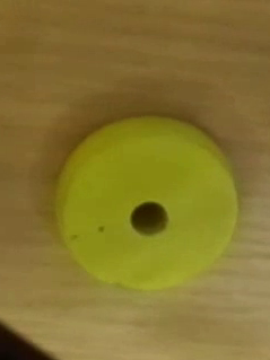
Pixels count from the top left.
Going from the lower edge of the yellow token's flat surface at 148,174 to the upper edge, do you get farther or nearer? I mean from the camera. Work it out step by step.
Normal (right, down, forward): (0.11, 0.40, -0.91)
Result: Nearer.
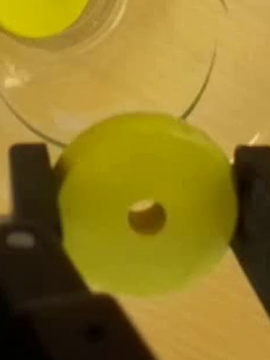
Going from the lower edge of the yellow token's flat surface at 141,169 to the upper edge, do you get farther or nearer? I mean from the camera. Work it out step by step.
Normal (right, down, forward): (0.15, 0.26, -0.96)
Result: Nearer.
